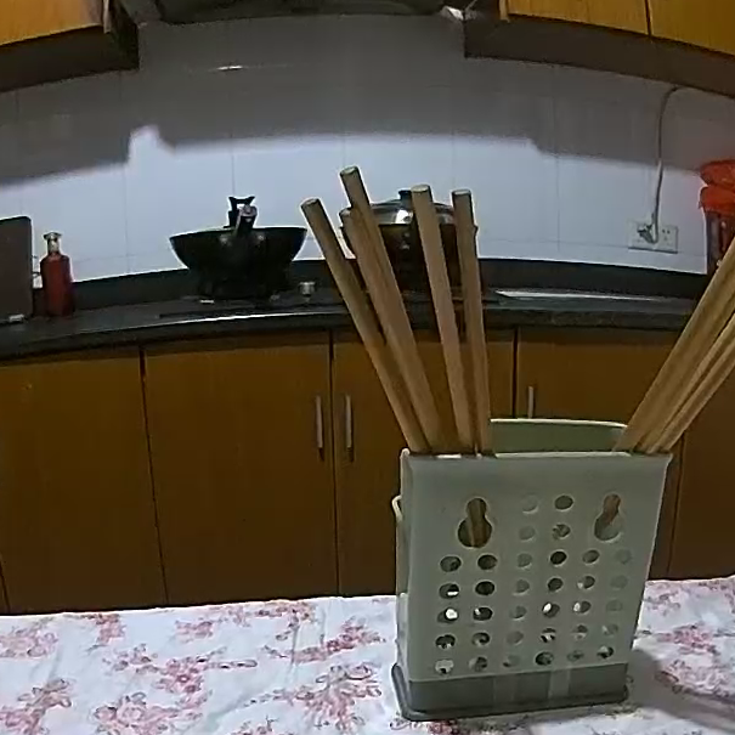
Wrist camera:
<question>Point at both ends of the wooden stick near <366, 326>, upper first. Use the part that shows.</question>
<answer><310, 199> and <420, 455></answer>
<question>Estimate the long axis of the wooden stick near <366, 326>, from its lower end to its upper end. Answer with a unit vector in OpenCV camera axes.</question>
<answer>(-0.35, -0.83, -0.43)</answer>
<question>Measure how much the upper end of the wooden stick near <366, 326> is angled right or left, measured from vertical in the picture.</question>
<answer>23 degrees left.</answer>
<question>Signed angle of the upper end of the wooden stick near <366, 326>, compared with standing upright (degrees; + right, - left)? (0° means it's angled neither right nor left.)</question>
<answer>-21</answer>
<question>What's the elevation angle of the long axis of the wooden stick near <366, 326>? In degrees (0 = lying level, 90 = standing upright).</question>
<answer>63 degrees.</answer>
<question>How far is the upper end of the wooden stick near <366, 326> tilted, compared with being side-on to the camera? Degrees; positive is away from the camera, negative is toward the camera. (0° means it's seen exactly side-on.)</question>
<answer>-23</answer>
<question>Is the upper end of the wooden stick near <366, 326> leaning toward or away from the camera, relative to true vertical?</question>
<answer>Toward.</answer>
